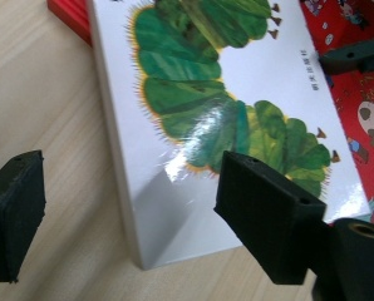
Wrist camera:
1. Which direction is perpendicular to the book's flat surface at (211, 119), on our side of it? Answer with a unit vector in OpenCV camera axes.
(0.45, -0.18, -0.87)
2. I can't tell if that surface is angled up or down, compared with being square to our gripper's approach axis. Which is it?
up
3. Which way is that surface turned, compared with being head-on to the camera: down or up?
up
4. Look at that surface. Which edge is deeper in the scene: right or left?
the right edge
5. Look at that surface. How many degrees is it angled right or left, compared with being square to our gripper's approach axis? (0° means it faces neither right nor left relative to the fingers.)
right by 13 deg
